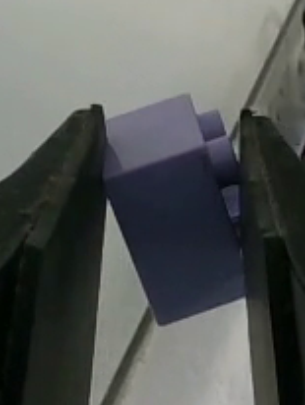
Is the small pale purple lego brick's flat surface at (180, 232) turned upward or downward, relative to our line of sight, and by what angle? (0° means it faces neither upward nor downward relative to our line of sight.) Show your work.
Normal (right, down, forward): x=0.05, y=0.52, z=-0.85
Result: downward by 34 degrees
